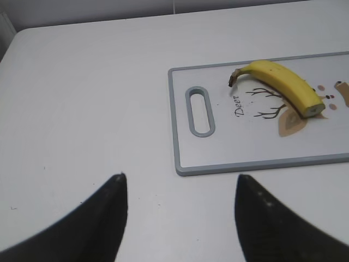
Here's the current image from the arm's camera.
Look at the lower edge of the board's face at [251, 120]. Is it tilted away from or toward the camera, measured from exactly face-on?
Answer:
Toward the camera
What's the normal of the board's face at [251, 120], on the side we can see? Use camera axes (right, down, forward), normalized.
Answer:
x=-0.07, y=-0.61, z=-0.79
